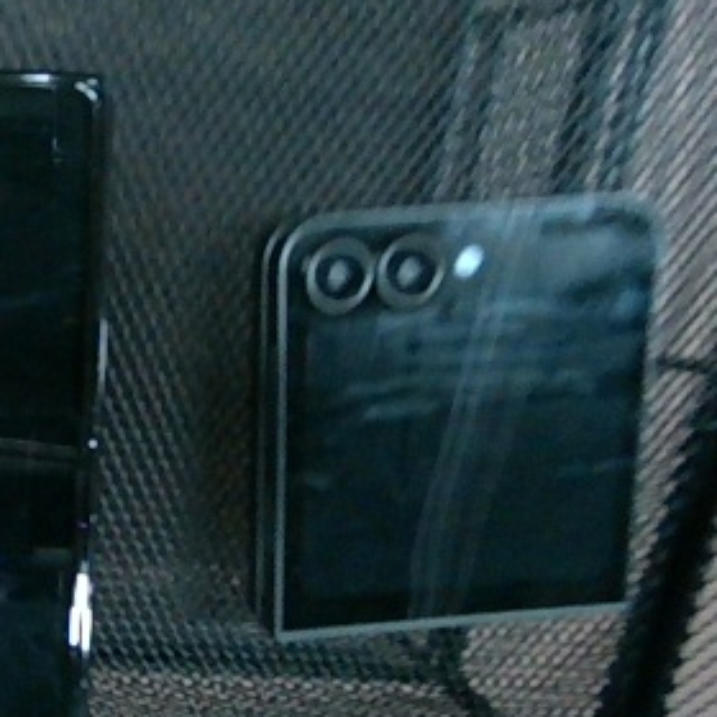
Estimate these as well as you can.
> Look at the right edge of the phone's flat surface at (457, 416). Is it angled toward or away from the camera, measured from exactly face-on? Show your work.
Normal (right, down, forward): (0.44, 0.18, -0.88)
Result: away from the camera
